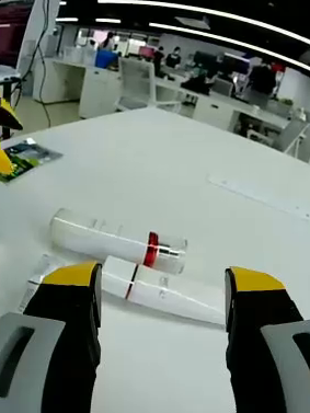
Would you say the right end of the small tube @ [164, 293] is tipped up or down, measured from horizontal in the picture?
down

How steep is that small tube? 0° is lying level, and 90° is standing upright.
5°

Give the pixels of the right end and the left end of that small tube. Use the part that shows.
[230, 310] and [101, 269]

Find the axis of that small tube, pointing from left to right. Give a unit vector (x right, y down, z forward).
[0.93, 0.36, 0.02]

